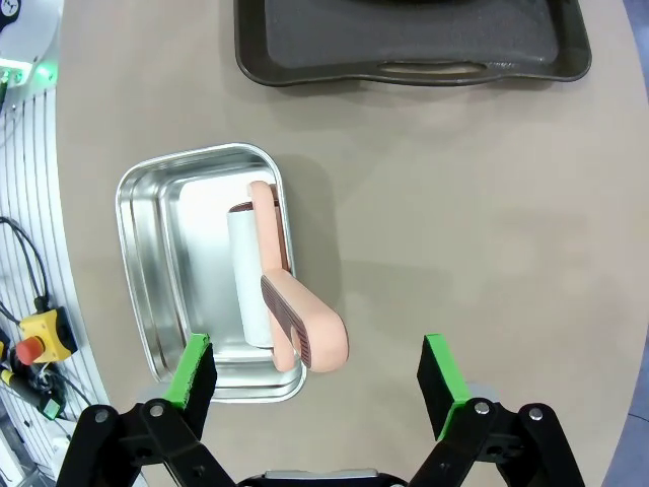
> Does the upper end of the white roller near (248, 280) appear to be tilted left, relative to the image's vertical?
Yep.
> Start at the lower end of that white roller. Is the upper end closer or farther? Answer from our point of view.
Closer.
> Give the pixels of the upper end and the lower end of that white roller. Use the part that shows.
(239, 211) and (260, 349)
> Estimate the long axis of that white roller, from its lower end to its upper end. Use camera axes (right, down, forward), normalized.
[-0.11, -0.99, -0.13]
